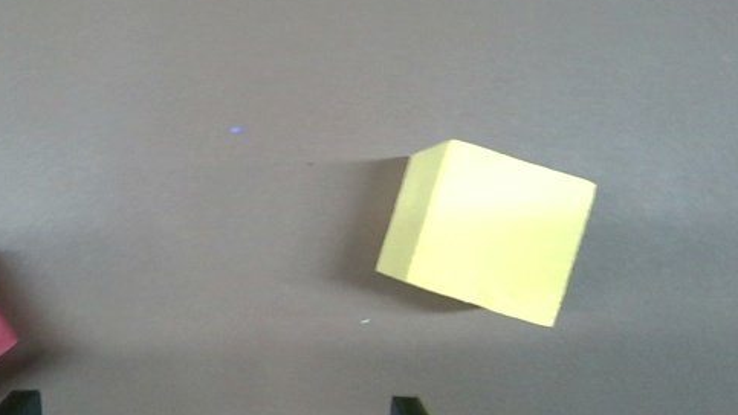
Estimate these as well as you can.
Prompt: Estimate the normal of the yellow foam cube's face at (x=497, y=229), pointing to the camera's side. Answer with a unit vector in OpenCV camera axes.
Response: (0.15, 0.00, -0.99)

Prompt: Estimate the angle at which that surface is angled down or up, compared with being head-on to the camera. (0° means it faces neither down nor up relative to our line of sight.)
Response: down by 2 deg

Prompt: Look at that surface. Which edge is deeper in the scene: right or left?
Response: right

